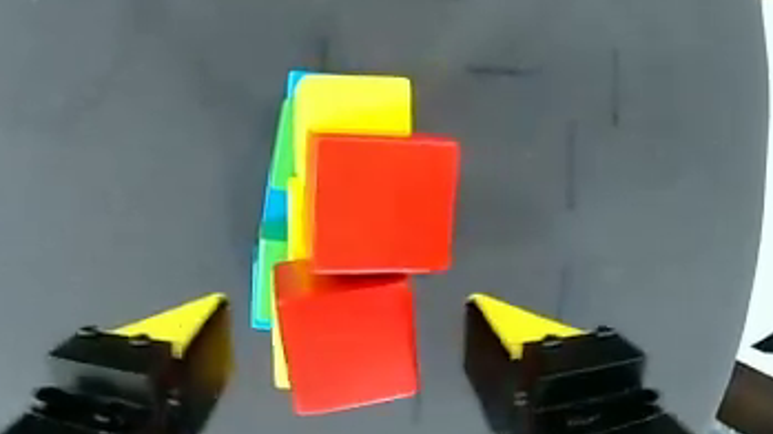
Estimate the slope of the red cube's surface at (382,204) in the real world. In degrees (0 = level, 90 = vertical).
2 degrees.
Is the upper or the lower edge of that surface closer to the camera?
Upper.
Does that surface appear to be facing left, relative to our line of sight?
No.
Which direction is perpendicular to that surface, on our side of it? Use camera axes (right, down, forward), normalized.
[0.23, 0.18, -0.96]
